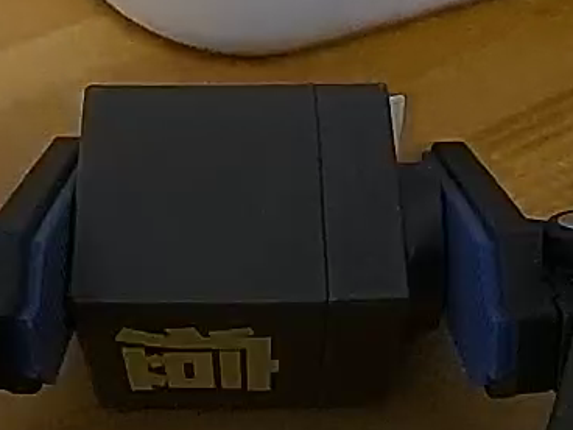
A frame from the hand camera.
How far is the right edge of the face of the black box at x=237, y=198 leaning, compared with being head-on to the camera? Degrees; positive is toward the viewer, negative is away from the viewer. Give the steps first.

Normal (right, down, forward): [-0.03, -0.52, -0.86]
Result: 4

